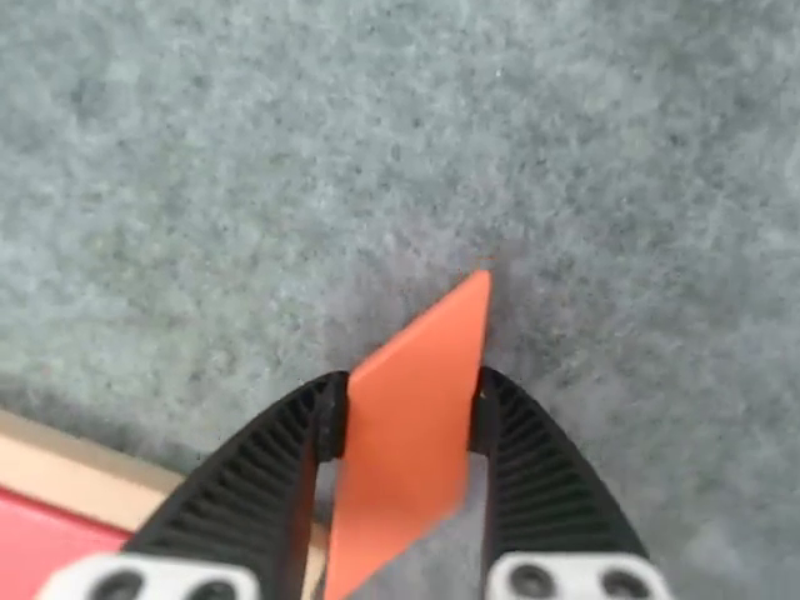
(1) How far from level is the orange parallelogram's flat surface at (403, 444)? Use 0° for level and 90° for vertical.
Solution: 5°.
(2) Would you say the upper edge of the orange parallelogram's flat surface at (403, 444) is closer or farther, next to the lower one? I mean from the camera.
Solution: Closer.
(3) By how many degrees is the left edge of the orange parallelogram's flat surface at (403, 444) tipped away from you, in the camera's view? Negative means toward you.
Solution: -7
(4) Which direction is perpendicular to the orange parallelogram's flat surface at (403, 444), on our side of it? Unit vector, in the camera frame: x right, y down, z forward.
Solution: [0.11, 0.24, -0.97]
